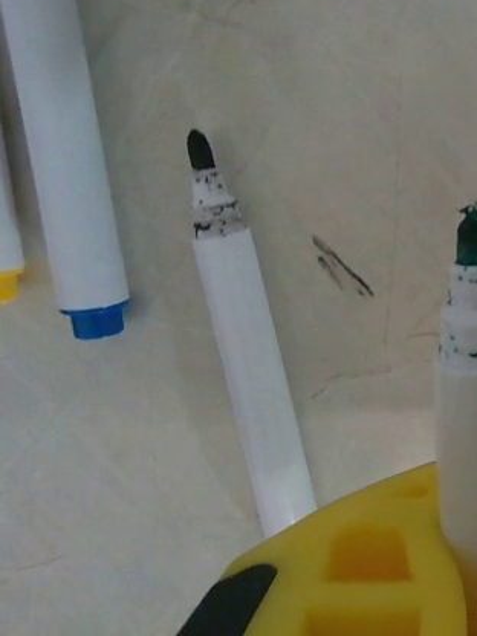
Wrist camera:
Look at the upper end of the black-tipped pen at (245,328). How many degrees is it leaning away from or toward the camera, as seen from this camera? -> 15° toward
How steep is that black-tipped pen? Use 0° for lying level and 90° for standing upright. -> 1°
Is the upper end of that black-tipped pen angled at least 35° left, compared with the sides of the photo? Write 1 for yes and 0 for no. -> 0
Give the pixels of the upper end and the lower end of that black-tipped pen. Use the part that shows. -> (196,130) and (295,526)
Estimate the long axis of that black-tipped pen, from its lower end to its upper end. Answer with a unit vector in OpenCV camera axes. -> x=-0.23, y=-0.95, z=-0.21
